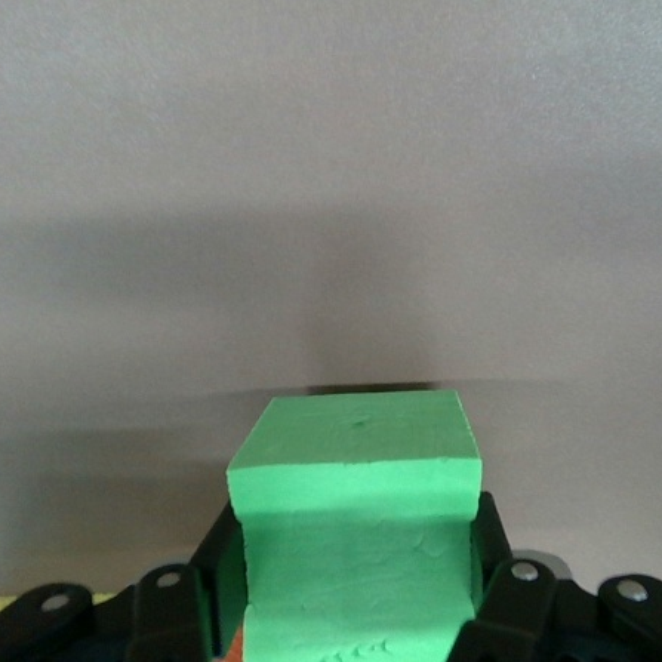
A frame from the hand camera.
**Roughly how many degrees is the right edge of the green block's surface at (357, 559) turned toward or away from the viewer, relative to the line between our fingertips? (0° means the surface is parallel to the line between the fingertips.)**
1° toward the viewer

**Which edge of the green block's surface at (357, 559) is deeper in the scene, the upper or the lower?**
the lower edge

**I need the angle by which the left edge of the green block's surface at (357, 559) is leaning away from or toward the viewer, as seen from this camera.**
5° away from the viewer

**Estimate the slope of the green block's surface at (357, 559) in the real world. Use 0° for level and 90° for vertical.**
9°

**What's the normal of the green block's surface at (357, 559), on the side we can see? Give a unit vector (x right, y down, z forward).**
x=-0.13, y=0.15, z=-0.98

